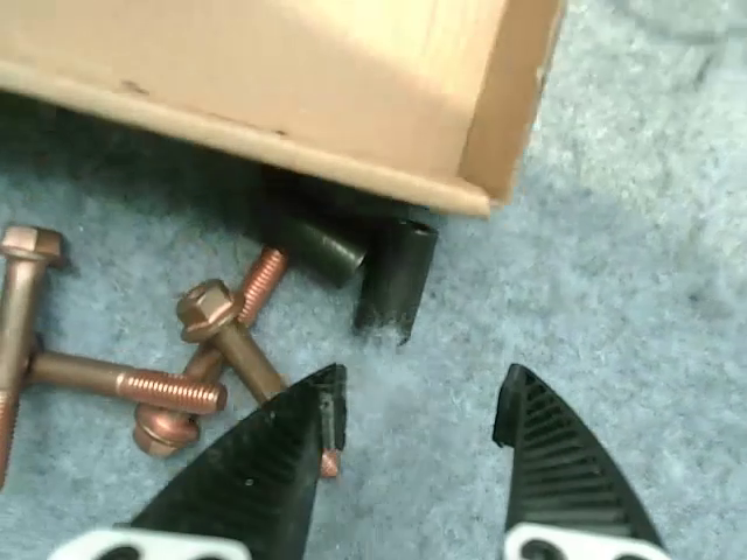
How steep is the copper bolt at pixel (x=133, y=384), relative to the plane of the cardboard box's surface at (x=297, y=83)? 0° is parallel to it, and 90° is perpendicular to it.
8°.

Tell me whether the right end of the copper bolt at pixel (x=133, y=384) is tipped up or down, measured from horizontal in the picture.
Down.

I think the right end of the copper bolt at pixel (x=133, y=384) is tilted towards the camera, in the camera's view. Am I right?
Yes.

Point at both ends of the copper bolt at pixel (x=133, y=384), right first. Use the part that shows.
(x=225, y=403) and (x=31, y=362)

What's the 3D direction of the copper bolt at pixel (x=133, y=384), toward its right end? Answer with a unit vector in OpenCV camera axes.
[0.98, 0.19, -0.10]

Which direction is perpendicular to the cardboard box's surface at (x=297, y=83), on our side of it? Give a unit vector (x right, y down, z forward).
[0.01, 0.20, -0.98]

